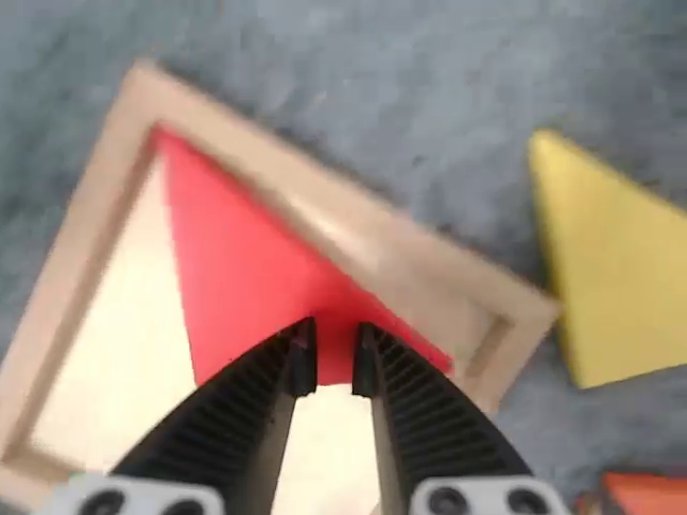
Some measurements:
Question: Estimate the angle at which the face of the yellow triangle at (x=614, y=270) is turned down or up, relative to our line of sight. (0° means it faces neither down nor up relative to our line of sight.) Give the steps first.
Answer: Normal (right, down, forward): x=0.01, y=0.25, z=-0.97
Result: 18 deg down.

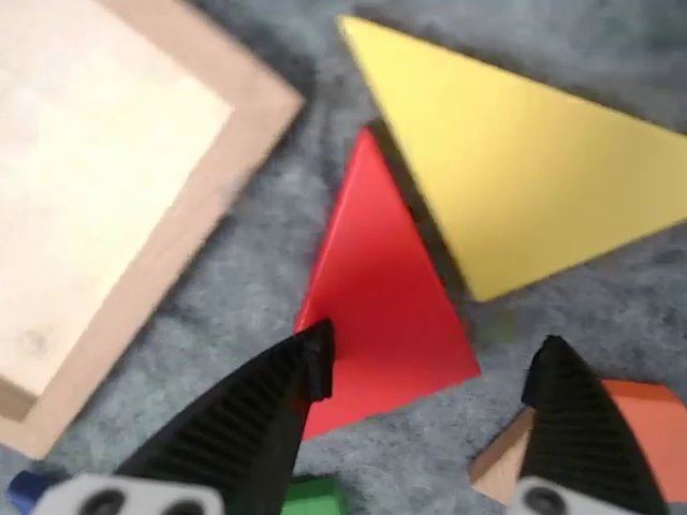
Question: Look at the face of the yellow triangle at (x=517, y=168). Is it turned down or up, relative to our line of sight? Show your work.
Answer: Normal (right, down, forward): x=0.00, y=0.40, z=-0.92
Result: Down.

